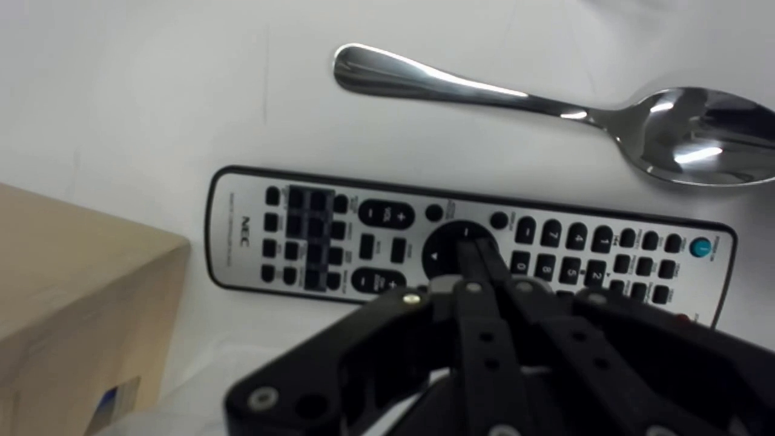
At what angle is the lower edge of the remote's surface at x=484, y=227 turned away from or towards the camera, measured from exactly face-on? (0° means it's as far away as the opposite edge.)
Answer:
away by 12°
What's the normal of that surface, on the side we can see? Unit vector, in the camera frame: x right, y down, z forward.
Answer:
(-0.02, 0.18, -0.98)
